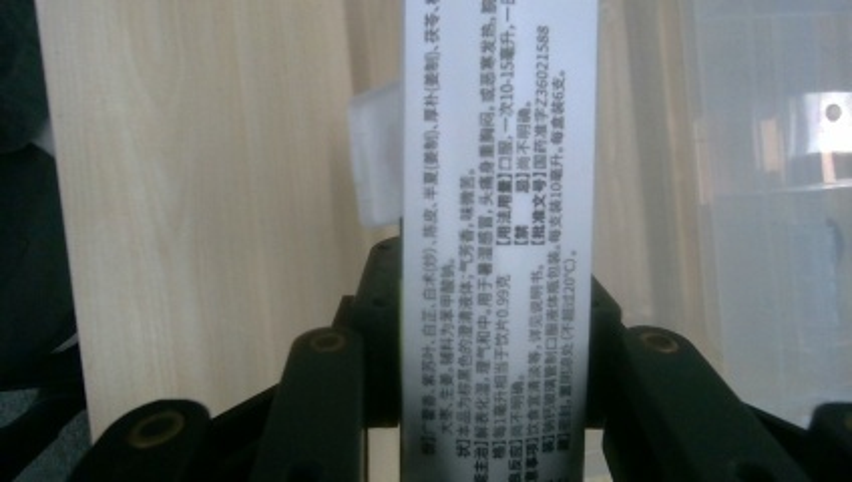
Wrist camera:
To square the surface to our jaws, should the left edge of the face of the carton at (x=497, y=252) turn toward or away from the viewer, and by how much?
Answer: Turn it away from the viewer by 1 degree
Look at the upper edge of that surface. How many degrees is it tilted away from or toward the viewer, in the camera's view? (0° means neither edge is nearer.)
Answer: Toward by 7 degrees
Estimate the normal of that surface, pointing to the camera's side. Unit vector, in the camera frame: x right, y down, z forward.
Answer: [0.02, 0.09, -1.00]
